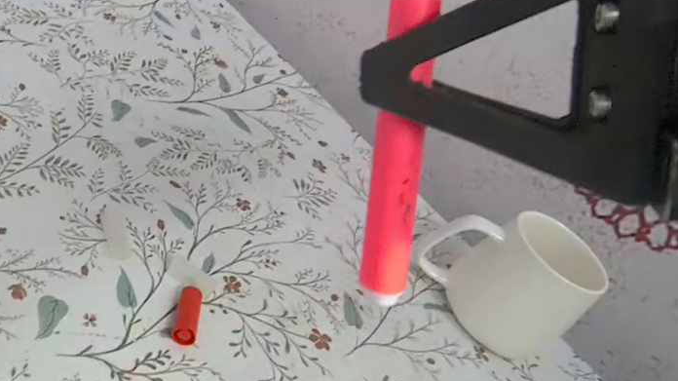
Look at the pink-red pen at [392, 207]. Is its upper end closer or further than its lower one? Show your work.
Ends: upper [402, 110]; lower [381, 303]
Axis, lower to upper (right, down, forward): (0.09, -0.98, -0.20)
Result: closer

